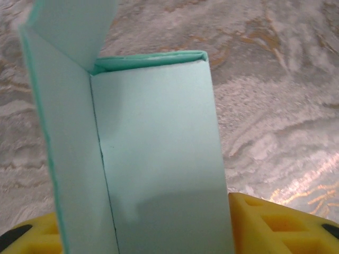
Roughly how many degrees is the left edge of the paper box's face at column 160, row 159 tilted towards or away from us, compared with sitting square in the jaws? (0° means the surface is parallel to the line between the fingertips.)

3 degrees towards

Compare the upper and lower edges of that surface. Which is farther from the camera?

lower

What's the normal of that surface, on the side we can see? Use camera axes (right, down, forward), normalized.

[0.02, 0.08, -1.00]

